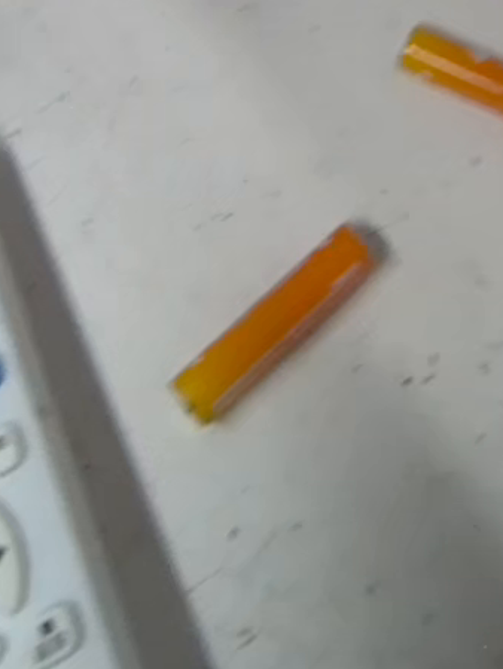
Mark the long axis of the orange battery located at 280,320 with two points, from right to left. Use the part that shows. 369,238 and 187,407
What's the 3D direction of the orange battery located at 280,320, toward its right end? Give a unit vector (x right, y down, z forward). [0.77, -0.64, 0.03]
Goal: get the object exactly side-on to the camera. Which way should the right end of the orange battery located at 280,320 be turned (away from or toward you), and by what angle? turn it toward me by 3°
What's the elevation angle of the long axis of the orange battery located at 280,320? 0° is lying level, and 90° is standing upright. 0°
